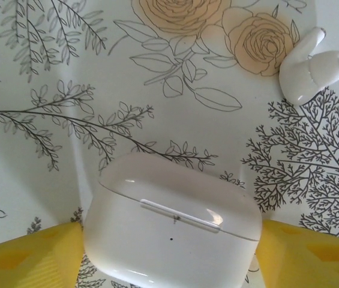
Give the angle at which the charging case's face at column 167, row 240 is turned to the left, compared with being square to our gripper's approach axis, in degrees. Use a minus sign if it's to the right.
0
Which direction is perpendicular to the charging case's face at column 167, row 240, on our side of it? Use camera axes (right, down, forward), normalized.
(0.01, -0.05, -1.00)
